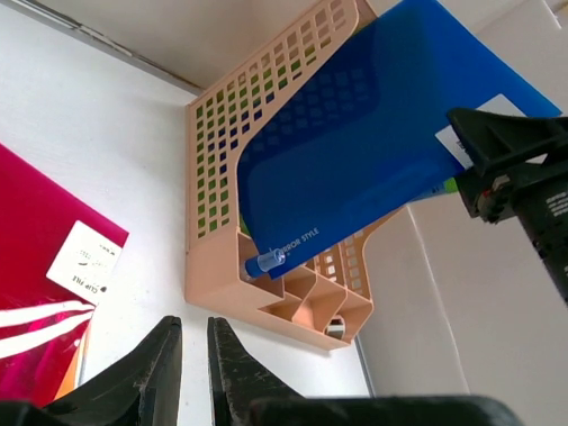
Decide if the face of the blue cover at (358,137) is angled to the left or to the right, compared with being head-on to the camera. To the left
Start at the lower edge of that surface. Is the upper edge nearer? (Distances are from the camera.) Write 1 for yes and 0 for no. 0
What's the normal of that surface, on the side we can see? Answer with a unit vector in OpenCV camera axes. x=-0.47, y=-0.46, z=-0.76
